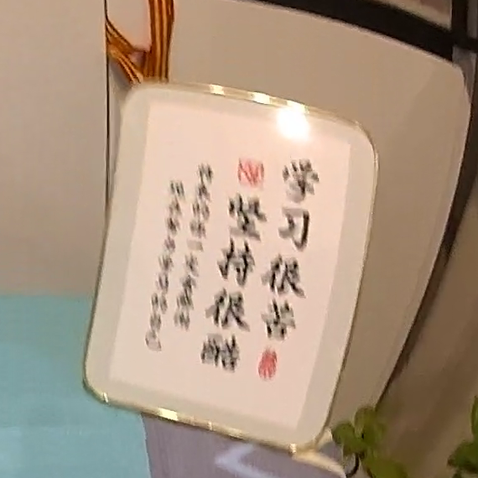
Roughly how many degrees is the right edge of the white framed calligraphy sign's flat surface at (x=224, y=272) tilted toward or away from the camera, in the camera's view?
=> 1 deg away.
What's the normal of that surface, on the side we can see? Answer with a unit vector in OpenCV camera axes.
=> (0.05, -0.04, -1.00)
